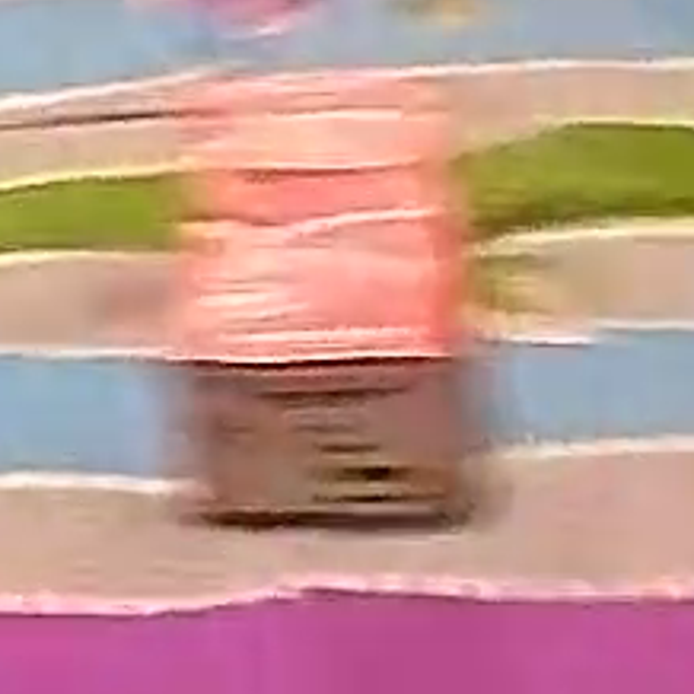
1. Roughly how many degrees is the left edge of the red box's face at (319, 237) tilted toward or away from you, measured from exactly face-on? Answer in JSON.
{"direction": "away", "degrees": 3}
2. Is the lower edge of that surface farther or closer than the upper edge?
closer
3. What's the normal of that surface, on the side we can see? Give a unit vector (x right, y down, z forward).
[-0.02, -0.84, -0.54]
